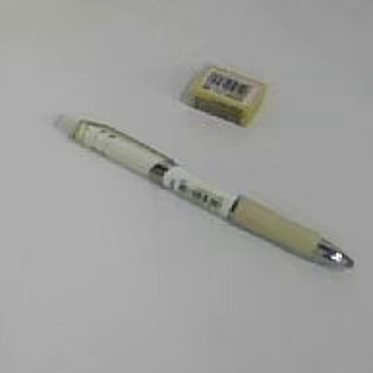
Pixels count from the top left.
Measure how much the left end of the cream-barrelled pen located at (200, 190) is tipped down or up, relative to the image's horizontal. up by 27 degrees
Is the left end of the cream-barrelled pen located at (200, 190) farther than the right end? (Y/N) Y
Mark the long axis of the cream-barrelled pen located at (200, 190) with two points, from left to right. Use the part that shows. (59, 117) and (351, 268)
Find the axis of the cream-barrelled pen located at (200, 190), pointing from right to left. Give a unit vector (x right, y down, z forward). x=-0.86, y=-0.46, z=0.23
